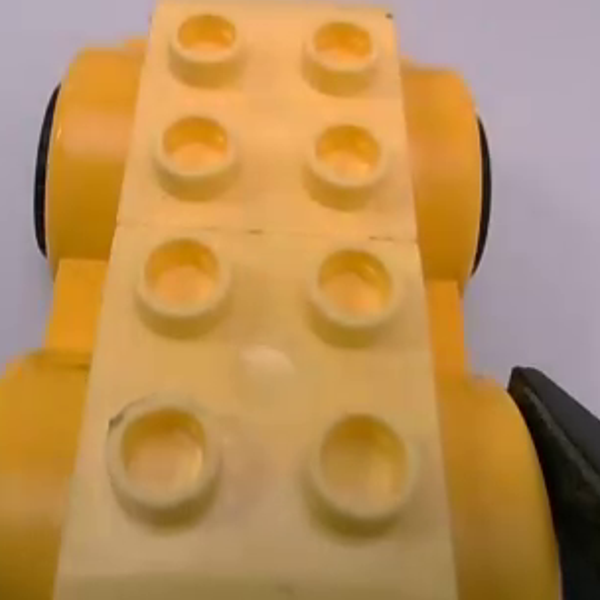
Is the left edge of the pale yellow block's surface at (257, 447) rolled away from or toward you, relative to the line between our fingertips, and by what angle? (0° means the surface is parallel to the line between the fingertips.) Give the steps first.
Normal (right, down, forward): (0.12, -0.46, -0.88)
Line between the fingertips: (1.00, -0.02, 0.06)
Result: Toward by 4°
